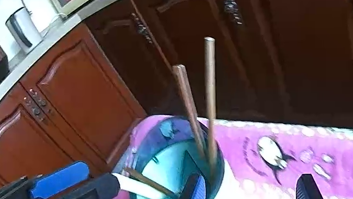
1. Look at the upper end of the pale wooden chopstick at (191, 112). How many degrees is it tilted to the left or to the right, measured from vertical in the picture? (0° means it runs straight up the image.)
left by 15 degrees
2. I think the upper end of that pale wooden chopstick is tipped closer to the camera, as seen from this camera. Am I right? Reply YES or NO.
YES
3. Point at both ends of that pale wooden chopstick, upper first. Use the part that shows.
(178, 64) and (205, 161)
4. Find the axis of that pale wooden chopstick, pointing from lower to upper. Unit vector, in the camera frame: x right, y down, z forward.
(-0.26, -0.91, -0.31)
